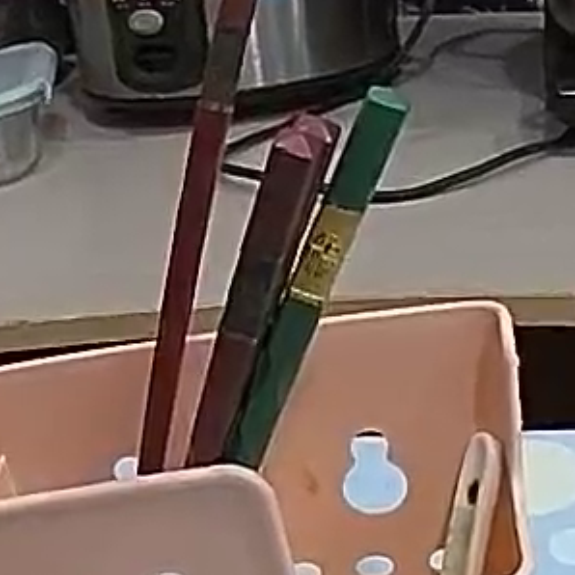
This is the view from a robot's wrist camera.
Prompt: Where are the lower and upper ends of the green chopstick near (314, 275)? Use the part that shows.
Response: (239, 464) and (394, 90)

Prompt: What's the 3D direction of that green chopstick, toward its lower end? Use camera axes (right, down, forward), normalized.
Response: x=-0.31, y=0.82, z=0.48

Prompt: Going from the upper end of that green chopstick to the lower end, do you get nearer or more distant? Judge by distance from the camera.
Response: more distant

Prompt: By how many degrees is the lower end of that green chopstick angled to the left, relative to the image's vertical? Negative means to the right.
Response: 23

